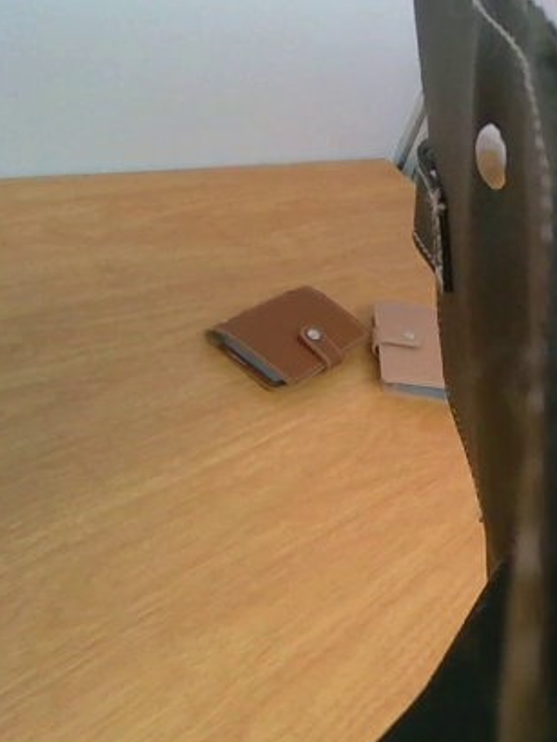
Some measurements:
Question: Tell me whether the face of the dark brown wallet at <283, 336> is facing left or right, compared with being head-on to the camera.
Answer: Right.

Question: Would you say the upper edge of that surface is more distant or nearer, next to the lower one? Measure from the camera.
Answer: More distant.

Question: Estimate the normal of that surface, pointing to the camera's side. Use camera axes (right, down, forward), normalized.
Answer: (0.23, -0.69, -0.68)

